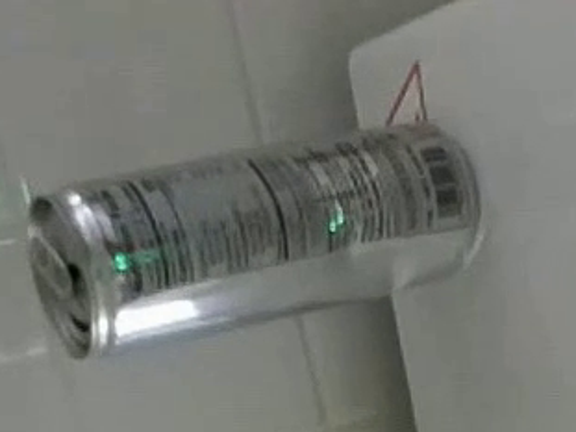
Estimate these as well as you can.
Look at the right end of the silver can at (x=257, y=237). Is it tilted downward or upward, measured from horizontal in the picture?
Upward

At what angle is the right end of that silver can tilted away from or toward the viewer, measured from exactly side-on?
26° away from the viewer

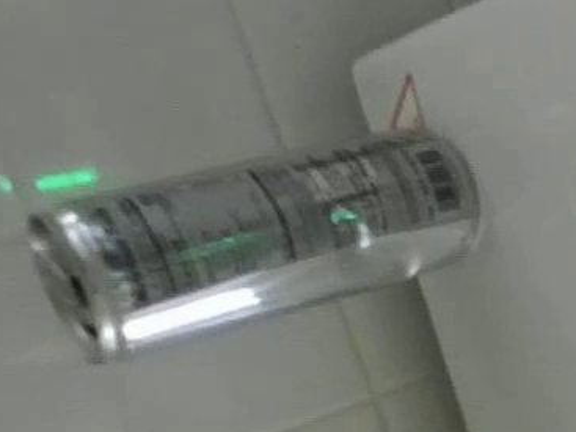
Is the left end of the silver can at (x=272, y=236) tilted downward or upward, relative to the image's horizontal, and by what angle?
14° downward

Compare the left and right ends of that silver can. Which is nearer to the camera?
The left end

